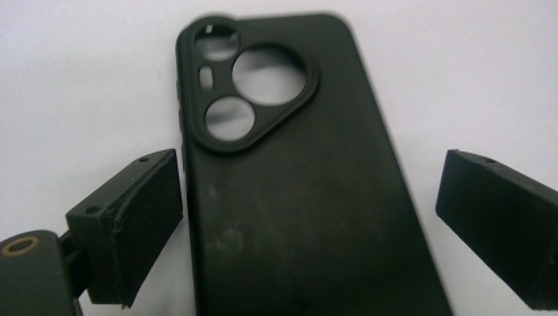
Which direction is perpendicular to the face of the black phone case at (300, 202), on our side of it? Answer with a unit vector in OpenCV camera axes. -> [0.08, -0.36, -0.93]
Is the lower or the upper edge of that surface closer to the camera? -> lower
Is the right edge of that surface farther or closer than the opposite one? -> farther
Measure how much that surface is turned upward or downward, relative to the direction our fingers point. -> 39 degrees up
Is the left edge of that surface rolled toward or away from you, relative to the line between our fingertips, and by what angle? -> 5 degrees toward
